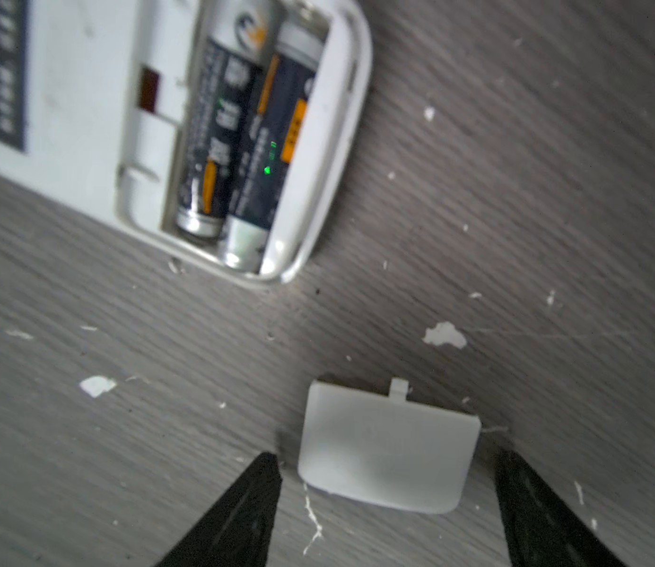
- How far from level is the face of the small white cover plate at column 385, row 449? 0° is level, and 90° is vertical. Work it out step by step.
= Normal (right, down, forward): [-0.23, 0.24, -0.94]
Up: [-0.25, 0.31, -0.92]
Result: 4°.
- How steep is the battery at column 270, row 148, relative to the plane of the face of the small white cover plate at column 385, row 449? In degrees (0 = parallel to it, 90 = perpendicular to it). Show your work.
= Ends: upper column 310, row 4; lower column 235, row 269
Axis, lower to upper (right, down, forward): [0.33, -0.89, -0.30]
Other normal: [-0.23, 0.24, -0.94]
Result: 1°.
